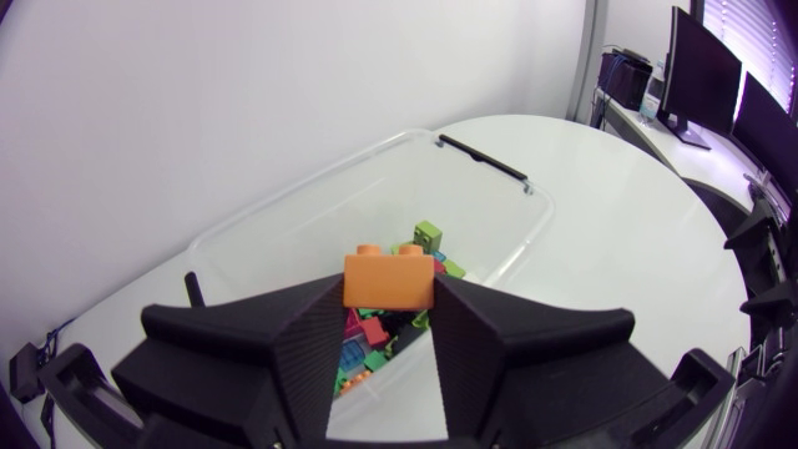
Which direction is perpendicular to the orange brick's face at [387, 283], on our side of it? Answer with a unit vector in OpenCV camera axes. [0.02, -0.18, -0.98]
